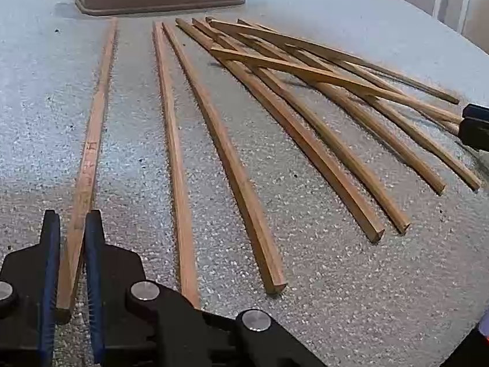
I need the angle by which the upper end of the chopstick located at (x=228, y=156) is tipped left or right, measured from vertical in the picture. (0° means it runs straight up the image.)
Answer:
23 degrees left.
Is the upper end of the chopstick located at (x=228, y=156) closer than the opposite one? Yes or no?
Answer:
No.
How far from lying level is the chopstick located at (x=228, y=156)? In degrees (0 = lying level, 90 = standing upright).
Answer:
0 degrees.
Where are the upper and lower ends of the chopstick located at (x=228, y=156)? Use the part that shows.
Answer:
(x=164, y=24) and (x=278, y=293)
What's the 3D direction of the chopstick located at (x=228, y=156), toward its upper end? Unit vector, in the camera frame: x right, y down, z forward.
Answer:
(-0.31, -0.71, 0.63)
